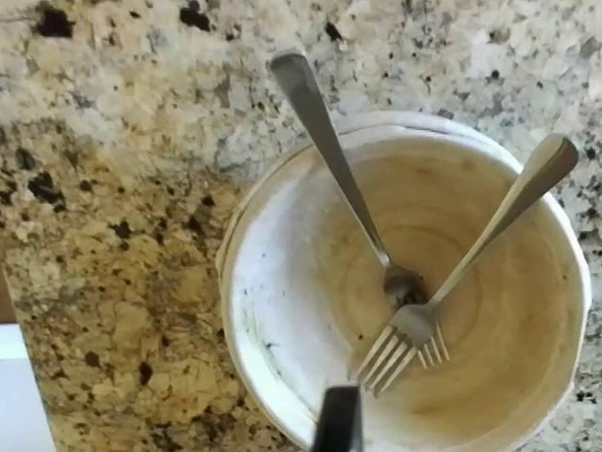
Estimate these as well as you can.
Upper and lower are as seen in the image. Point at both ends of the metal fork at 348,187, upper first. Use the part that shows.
280,53 and 410,308
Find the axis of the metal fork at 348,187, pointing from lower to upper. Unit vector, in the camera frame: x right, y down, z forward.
[-0.45, -0.77, -0.45]
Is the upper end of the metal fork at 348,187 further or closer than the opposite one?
Closer
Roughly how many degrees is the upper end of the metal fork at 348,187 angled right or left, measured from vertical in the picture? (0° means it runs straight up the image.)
27° left
